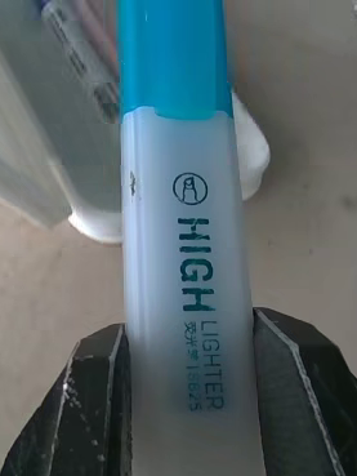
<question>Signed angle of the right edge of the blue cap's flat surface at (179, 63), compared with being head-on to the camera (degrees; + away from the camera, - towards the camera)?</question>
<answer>9</answer>
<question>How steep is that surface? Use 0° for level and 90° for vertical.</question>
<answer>17 degrees</answer>
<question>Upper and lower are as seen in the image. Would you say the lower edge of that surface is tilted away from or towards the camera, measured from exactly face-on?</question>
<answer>towards the camera</answer>
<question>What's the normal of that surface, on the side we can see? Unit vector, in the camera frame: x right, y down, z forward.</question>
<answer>[0.12, -0.34, -0.93]</answer>
